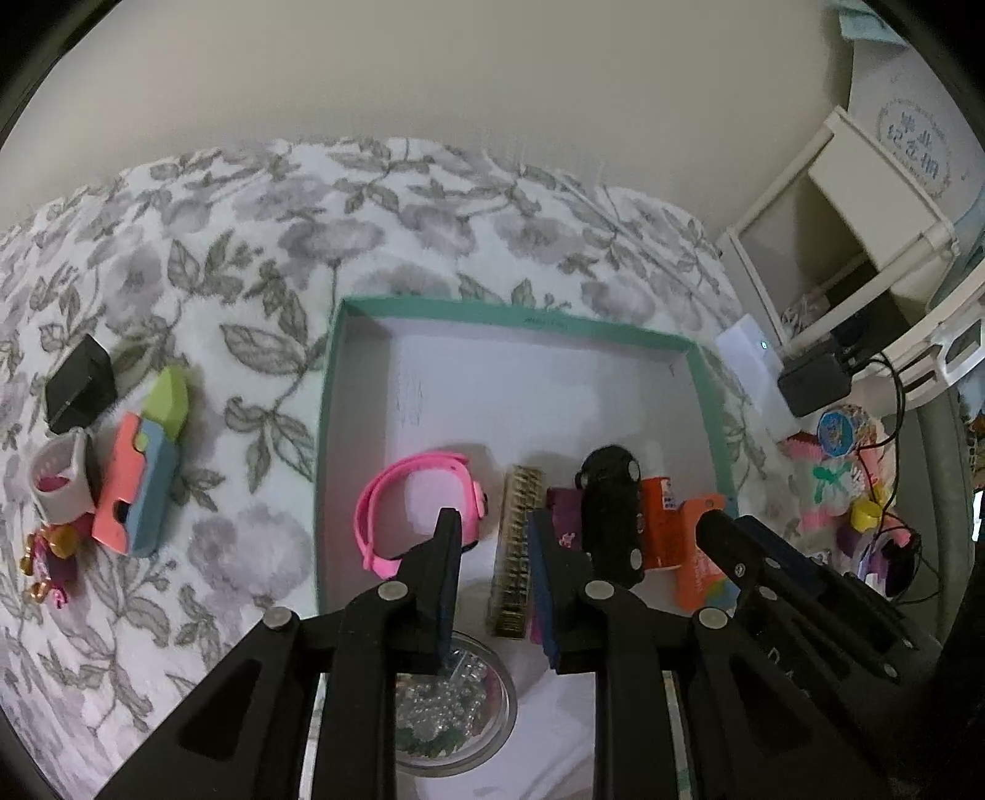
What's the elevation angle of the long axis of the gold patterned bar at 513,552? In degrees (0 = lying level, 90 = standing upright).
1 deg
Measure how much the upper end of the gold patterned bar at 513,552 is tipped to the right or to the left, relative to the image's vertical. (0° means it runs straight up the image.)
to the right by 6 deg
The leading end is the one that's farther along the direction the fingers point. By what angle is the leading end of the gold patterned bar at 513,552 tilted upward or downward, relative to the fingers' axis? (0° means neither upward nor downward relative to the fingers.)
upward by 51 deg
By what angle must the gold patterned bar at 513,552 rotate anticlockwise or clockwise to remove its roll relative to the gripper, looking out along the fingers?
turn it anticlockwise by 8 deg
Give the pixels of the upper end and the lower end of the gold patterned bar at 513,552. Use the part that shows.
521,466 and 504,638
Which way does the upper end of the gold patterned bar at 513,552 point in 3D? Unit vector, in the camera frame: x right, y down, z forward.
(0.10, -0.88, 0.45)
